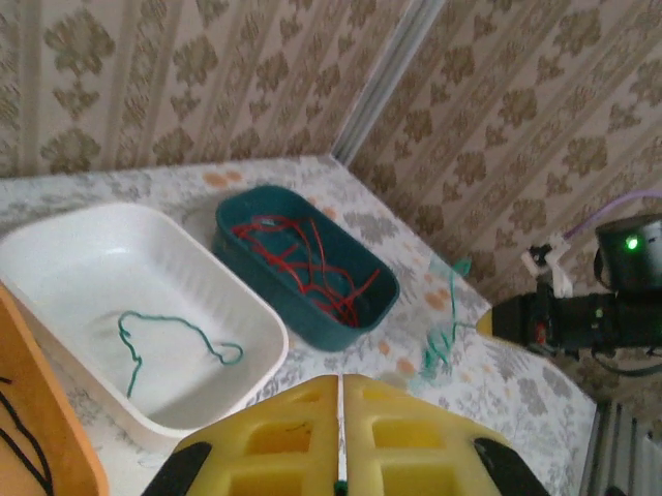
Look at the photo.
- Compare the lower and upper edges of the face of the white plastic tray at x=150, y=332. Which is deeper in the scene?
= the upper edge
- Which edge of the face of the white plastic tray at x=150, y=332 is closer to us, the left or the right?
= the left edge
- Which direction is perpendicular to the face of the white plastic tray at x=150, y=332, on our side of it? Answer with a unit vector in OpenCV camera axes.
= (0.45, -0.69, -0.57)
